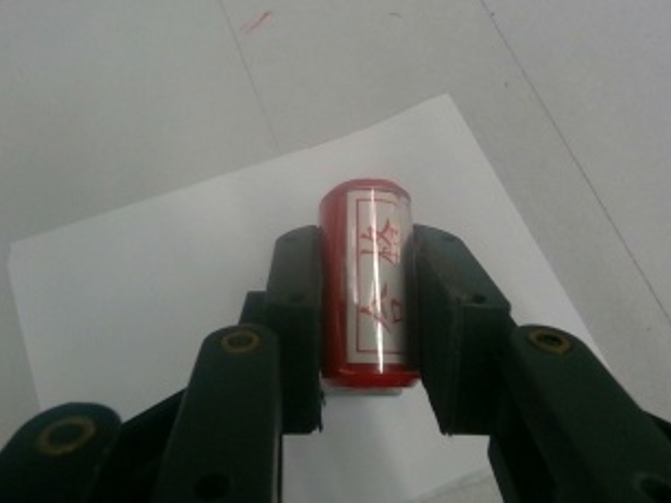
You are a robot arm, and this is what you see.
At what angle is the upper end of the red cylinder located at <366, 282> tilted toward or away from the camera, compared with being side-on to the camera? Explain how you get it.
Ends: upper <365, 179>; lower <368, 388>
Axis, lower to upper (right, down, forward): (0.01, -0.94, 0.33)
Result: 16° away from the camera
